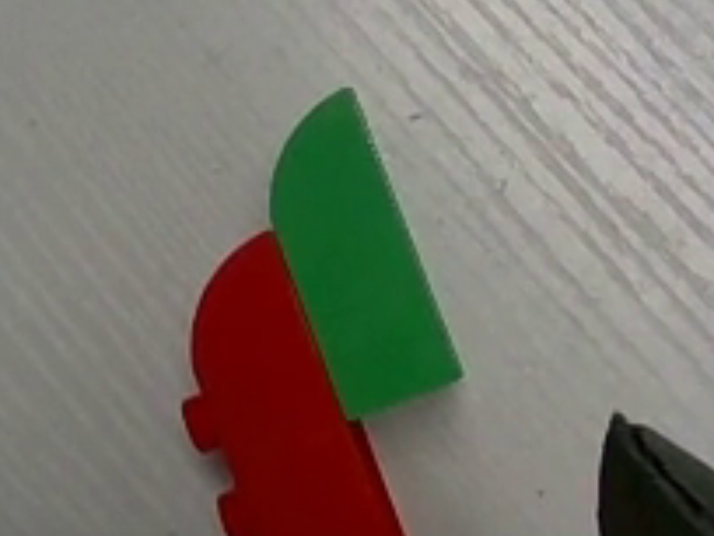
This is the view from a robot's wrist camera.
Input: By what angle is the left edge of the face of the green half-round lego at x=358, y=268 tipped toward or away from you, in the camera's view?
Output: away from me by 4°
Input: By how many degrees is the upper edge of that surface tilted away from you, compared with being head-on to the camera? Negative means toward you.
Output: 4
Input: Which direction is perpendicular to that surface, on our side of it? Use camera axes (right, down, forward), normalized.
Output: (-0.08, -0.07, -0.99)
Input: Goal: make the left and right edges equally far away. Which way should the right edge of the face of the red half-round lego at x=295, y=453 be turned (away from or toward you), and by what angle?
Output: turn it away from me by 8°
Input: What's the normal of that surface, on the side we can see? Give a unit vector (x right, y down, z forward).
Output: (-0.09, -0.05, -0.99)
